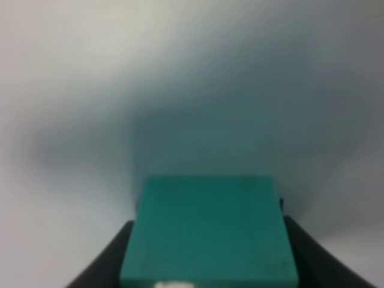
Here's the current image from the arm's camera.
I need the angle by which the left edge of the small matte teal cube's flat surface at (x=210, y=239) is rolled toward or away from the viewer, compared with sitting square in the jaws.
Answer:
2 degrees away from the viewer
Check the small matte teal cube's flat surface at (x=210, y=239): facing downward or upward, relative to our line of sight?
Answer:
upward
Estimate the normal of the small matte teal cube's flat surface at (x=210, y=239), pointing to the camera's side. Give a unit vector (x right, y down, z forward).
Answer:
x=-0.02, y=-0.81, z=-0.58
